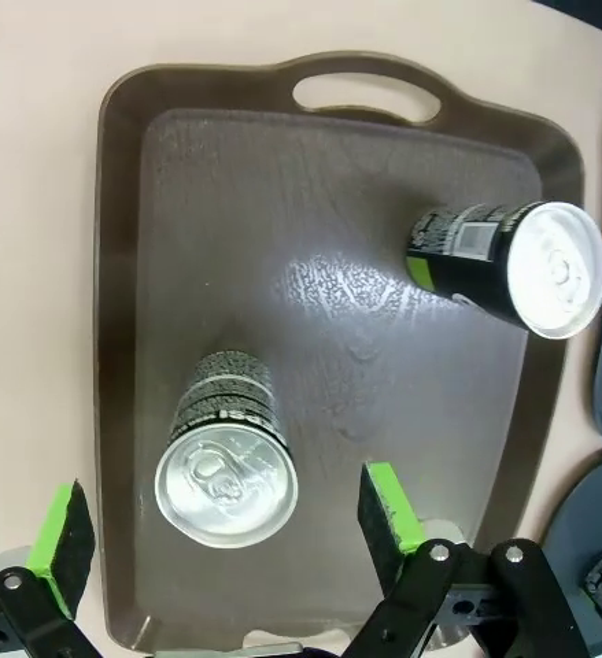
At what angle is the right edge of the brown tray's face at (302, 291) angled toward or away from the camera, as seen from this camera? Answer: 8 degrees away
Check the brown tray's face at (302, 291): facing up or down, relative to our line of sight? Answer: down
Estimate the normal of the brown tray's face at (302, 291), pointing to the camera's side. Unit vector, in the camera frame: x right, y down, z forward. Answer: [0.13, 0.22, -0.97]
